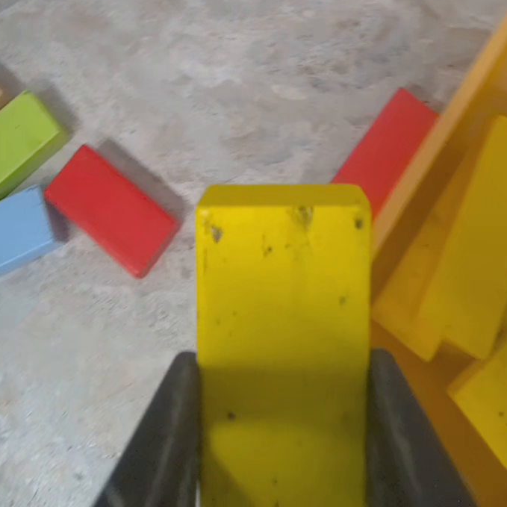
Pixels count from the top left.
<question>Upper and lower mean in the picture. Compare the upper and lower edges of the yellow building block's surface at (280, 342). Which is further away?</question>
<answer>the lower edge</answer>
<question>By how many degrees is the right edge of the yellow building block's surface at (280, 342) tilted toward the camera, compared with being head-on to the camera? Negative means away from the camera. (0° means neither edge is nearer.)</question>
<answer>1</answer>
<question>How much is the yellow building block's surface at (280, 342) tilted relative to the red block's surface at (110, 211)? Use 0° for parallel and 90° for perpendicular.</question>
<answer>23°</answer>
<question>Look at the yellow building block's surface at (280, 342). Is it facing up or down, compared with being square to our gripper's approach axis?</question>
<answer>up</answer>
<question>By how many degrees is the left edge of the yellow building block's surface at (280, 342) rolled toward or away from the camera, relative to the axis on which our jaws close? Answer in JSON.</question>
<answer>{"direction": "none", "degrees": 0}</answer>
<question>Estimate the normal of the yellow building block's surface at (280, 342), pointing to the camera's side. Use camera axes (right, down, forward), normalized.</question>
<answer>x=-0.06, y=0.34, z=-0.94</answer>
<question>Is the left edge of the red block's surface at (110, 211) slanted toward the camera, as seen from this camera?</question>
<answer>nope</answer>
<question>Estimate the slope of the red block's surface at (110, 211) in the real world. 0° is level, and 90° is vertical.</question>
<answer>0°</answer>
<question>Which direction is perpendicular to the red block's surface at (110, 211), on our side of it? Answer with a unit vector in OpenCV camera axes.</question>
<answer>x=-0.11, y=-0.05, z=-0.99</answer>
